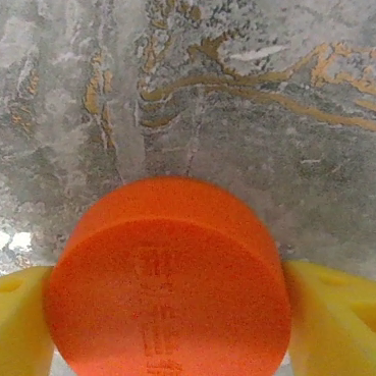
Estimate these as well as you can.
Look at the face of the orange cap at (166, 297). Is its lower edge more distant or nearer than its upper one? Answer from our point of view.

more distant

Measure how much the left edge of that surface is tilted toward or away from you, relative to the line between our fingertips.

away from me by 5°

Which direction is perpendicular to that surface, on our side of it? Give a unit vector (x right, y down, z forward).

(-0.03, 0.46, -0.89)

